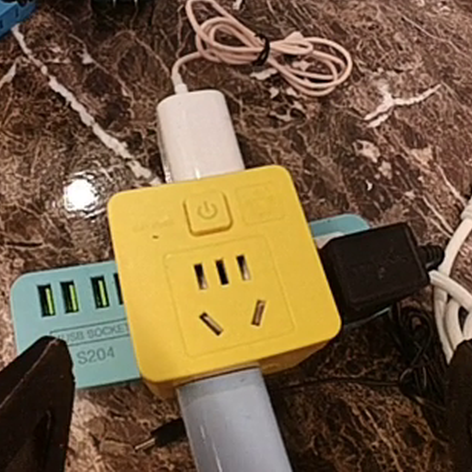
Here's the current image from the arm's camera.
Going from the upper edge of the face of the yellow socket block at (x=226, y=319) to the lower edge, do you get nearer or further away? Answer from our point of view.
Nearer.

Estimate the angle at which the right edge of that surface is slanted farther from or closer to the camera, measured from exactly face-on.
6° farther.

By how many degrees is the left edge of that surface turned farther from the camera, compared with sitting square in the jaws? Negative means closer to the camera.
-9

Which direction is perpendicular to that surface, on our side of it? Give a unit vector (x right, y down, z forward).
[0.11, -0.35, -0.93]

